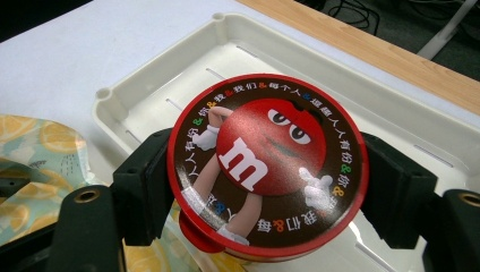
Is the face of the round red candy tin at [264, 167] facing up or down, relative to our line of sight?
up

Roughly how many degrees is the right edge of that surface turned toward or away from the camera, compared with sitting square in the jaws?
0°

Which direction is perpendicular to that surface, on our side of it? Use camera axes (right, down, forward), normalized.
[0.01, -0.49, -0.87]

